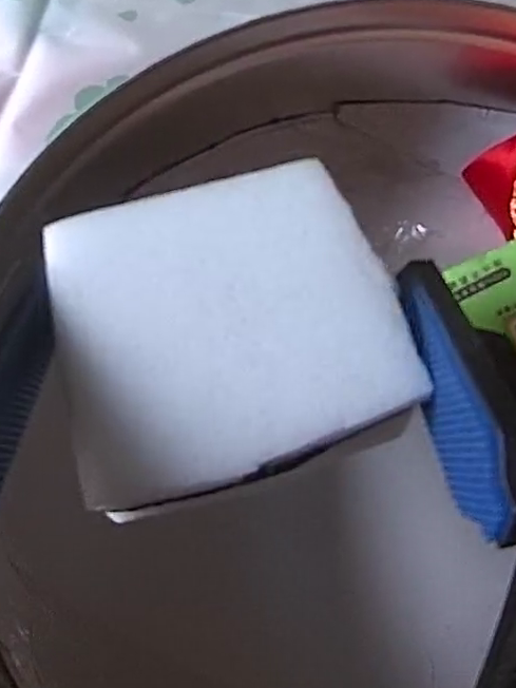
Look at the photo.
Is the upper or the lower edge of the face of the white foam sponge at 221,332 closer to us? Lower.
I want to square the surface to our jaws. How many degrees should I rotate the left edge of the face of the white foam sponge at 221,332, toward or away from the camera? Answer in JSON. {"turn": "toward", "degrees": 2}
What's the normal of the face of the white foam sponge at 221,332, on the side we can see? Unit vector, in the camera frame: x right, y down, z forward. (0.03, -0.35, -0.93)
